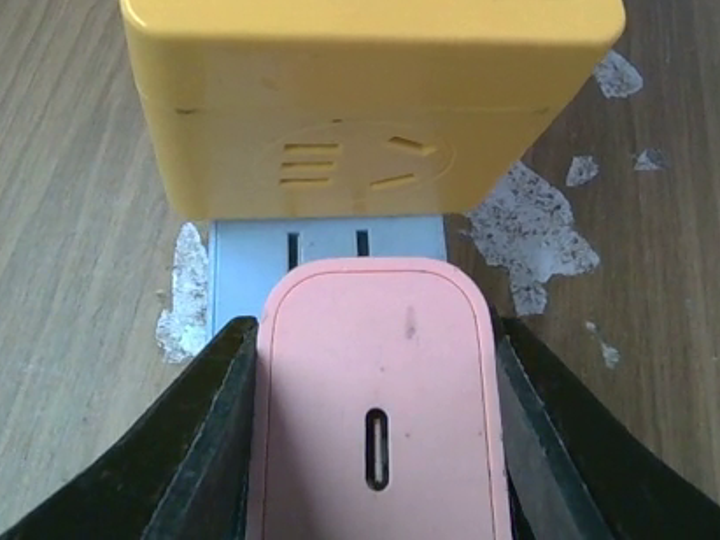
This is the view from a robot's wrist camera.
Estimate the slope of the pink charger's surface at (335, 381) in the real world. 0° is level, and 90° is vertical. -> 4 degrees
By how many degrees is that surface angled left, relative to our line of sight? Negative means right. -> 3
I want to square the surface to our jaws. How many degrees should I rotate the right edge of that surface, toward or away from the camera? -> turn it toward the camera by 1 degree
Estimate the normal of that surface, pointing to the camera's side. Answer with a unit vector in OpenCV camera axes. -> [-0.01, -0.24, -0.97]
